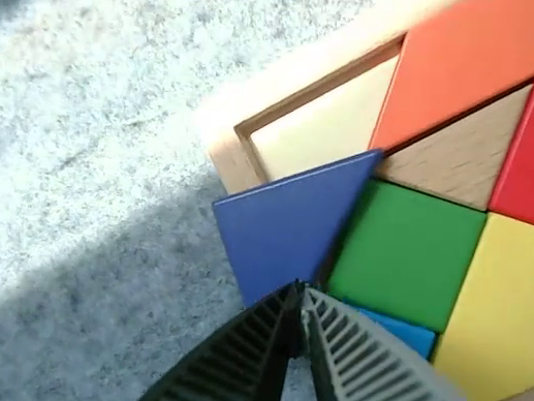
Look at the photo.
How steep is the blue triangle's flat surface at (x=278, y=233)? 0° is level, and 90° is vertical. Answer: 7°
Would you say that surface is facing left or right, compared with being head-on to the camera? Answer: left
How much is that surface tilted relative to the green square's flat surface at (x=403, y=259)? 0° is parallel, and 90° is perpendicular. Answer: 7°
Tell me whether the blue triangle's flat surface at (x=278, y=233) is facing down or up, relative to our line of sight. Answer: down
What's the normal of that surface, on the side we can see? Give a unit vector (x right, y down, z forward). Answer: [-0.29, 0.18, -0.94]
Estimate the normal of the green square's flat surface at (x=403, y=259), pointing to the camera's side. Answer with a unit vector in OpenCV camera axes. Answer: [-0.24, 0.07, -0.97]
